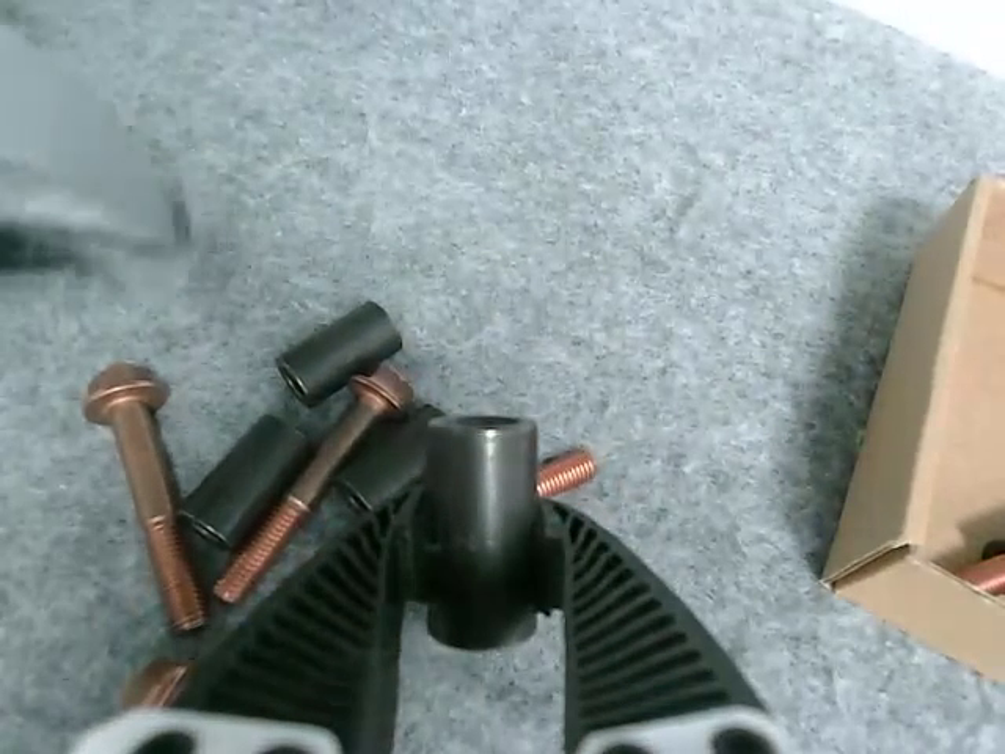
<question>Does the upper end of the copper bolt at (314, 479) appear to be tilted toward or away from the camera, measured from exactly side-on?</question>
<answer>away from the camera</answer>
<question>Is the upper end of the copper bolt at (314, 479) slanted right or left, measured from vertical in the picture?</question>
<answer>right</answer>
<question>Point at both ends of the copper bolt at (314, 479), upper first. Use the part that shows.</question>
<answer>(394, 369) and (225, 602)</answer>
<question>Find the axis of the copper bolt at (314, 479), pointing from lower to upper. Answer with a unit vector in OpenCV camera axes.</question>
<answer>[0.49, -0.77, 0.41]</answer>
